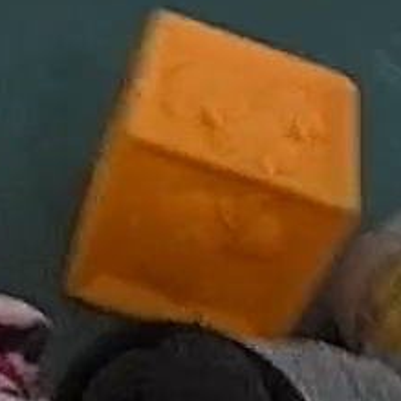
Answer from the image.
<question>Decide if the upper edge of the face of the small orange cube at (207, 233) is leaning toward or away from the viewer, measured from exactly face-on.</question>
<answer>Toward the viewer</answer>
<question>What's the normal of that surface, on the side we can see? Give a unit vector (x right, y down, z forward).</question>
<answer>(-0.04, 0.61, -0.79)</answer>
